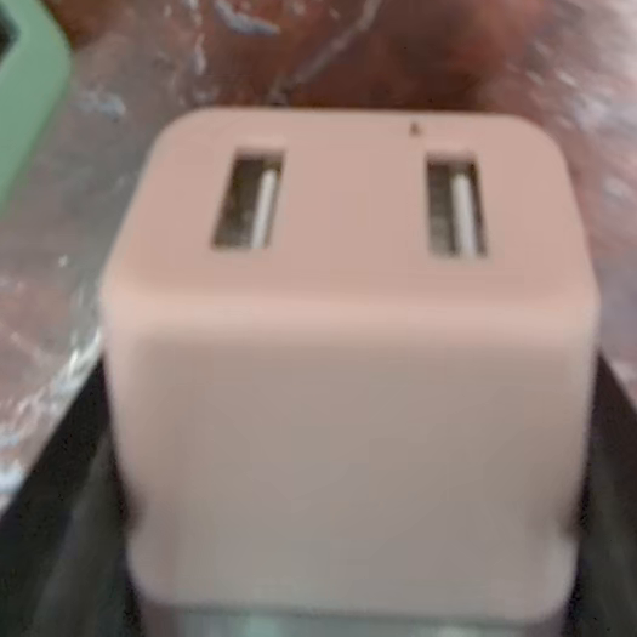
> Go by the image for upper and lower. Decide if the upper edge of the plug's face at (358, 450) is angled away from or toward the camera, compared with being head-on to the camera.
Toward.
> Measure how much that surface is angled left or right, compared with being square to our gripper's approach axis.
2° left.
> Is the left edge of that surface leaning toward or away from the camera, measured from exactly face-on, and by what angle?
3° away.
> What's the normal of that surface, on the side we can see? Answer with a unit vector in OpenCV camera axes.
x=-0.07, y=0.66, z=-0.74
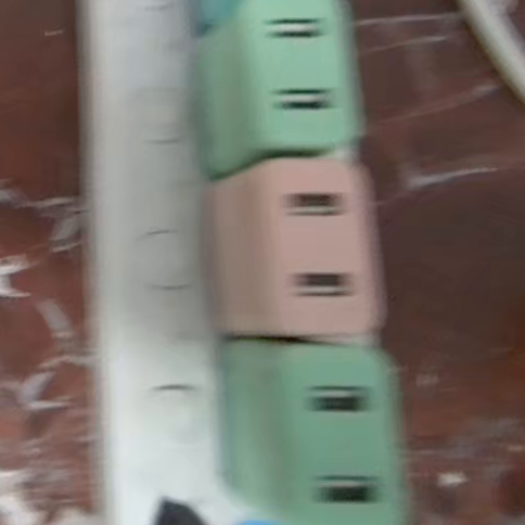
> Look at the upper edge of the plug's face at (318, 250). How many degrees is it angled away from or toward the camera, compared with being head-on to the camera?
6° away.
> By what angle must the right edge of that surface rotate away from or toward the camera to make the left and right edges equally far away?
Turn it 25° toward the camera.
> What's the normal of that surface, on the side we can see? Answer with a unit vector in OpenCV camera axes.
x=0.37, y=-0.07, z=-0.93
